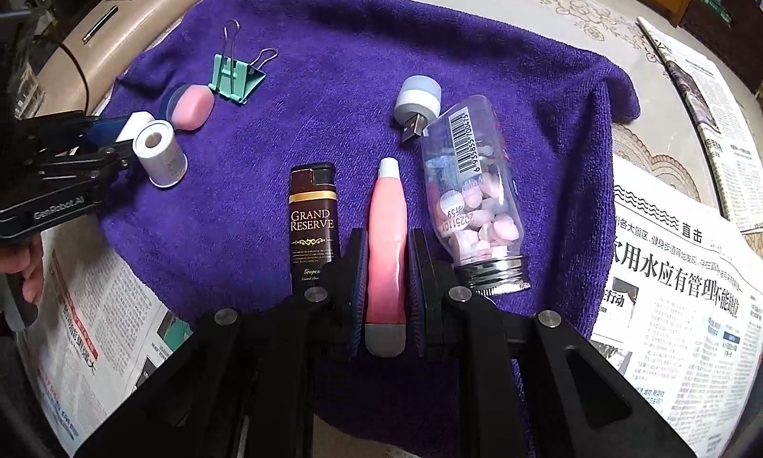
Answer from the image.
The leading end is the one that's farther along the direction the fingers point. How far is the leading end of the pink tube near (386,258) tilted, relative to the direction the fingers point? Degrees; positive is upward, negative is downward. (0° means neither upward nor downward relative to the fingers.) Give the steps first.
Ends: upper (388,157); lower (384,357)
Axis, lower to upper (right, down, forward): [0.03, -0.95, 0.31]
Fingers: [0.02, -0.46, 0.89]
Result: 44
